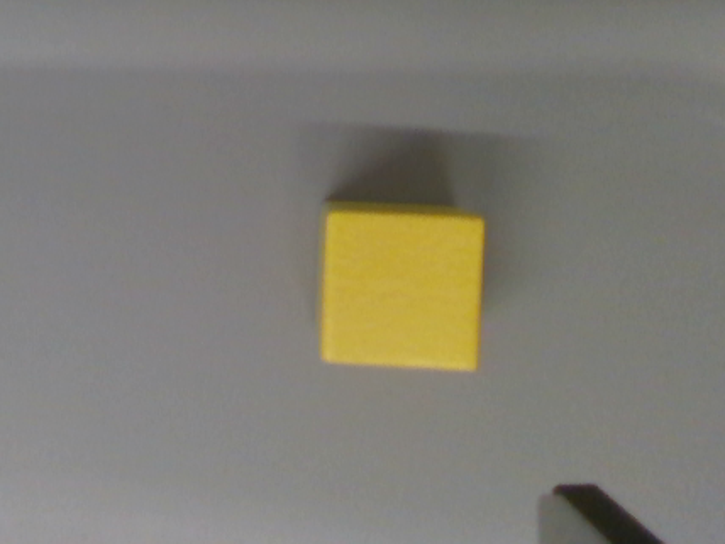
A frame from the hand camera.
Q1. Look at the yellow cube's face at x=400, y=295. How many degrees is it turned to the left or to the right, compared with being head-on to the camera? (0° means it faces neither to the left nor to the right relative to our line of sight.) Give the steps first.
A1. Normal (right, down, forward): x=0.09, y=0.17, z=-0.98
Result: 8° right

